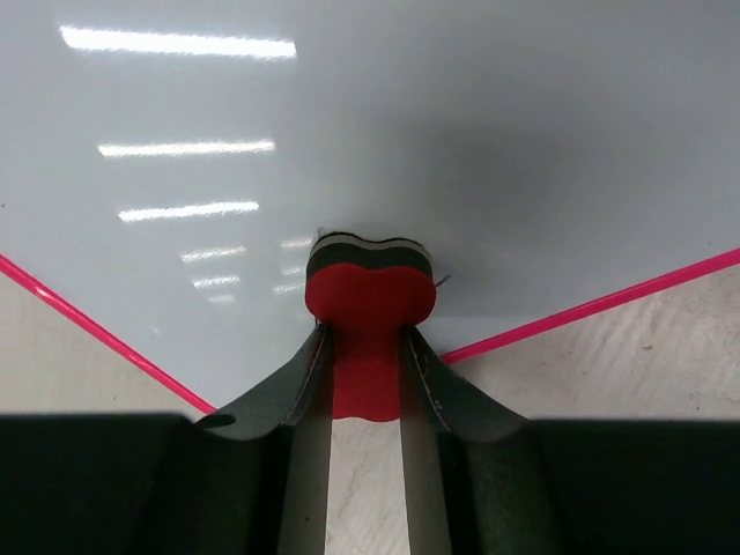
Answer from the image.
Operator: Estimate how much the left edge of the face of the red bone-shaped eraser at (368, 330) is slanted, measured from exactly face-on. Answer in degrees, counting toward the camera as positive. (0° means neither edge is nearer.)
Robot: 3
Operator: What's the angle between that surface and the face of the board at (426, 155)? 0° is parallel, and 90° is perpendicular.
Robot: 7 degrees
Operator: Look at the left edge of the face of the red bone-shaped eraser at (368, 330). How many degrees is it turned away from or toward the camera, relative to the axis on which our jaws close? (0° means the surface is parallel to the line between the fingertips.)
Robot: Toward by 3 degrees
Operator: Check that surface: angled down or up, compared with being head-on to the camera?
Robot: Down
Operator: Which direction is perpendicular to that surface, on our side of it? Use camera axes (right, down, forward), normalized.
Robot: x=0.05, y=0.47, z=-0.88
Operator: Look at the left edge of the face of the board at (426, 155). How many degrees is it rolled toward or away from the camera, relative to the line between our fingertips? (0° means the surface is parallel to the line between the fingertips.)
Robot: Toward by 1 degree
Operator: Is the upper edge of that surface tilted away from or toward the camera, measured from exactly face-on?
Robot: Toward
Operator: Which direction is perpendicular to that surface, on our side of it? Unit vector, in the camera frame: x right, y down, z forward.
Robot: x=0.01, y=0.56, z=-0.83
